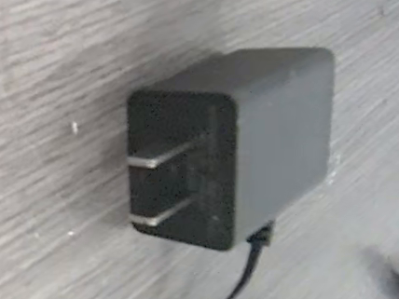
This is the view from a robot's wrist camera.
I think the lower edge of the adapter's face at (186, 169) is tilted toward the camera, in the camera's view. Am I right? no
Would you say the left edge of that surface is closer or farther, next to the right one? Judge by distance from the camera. farther
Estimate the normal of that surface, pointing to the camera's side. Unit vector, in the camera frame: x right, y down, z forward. (-0.29, 0.19, -0.94)
